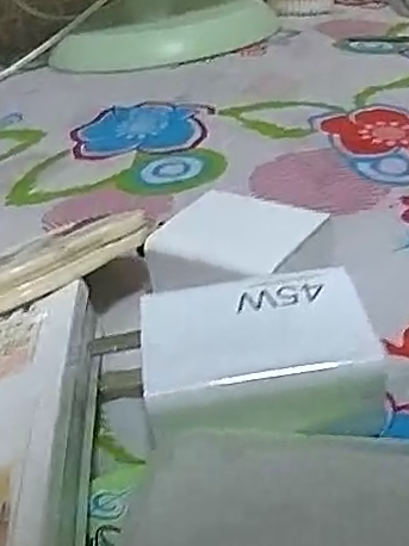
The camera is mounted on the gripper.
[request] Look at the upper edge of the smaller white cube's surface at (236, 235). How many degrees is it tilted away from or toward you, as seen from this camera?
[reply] 59° away
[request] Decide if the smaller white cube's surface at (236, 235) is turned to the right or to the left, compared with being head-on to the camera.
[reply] Left
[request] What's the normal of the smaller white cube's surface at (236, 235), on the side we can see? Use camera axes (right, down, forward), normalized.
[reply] [-0.15, -0.82, -0.55]
